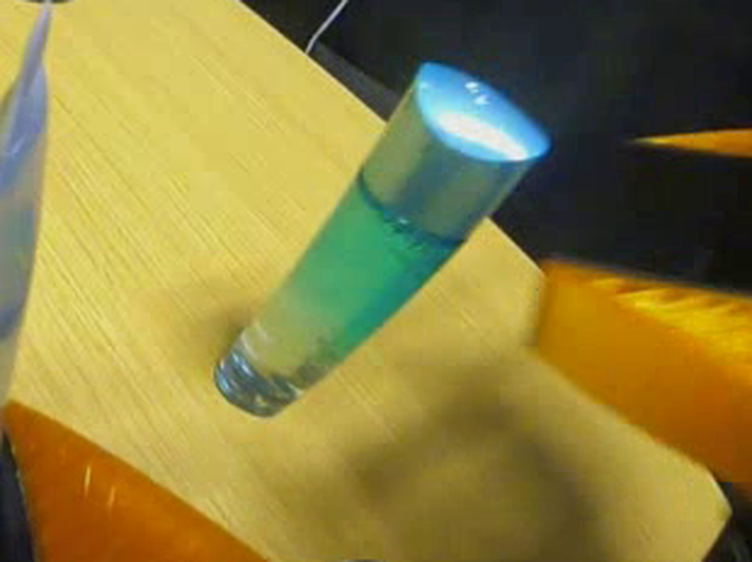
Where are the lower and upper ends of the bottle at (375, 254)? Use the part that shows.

(238, 406) and (492, 88)

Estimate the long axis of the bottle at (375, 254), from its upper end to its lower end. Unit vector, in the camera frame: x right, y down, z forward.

[-0.47, 0.60, 0.65]

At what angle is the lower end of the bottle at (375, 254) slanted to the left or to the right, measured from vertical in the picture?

39° left.

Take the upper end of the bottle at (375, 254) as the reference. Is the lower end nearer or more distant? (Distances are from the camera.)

More distant.

